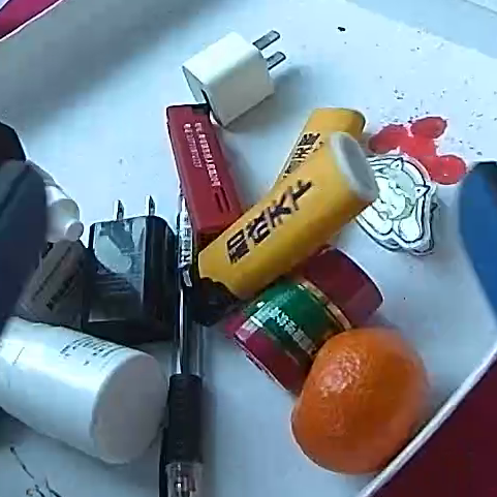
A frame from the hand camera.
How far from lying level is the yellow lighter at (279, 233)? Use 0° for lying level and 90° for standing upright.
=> 34°
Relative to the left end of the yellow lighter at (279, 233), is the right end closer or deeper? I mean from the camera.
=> Closer
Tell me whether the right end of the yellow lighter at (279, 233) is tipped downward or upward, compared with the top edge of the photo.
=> Upward
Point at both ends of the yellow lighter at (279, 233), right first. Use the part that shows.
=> (373, 160) and (183, 302)
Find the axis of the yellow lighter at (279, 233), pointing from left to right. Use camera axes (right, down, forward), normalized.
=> x=0.66, y=-0.50, z=-0.56
